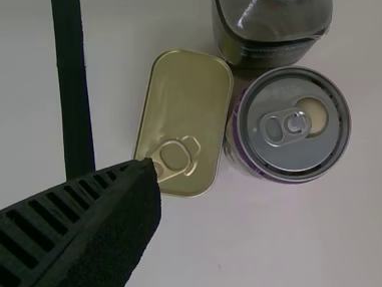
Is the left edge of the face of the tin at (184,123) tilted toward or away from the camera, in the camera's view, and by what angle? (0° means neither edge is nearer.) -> 5 deg away
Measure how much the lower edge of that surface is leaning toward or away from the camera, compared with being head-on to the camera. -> 5 deg toward
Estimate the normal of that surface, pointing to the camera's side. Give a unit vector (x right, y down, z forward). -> x=-0.08, y=-0.04, z=-1.00
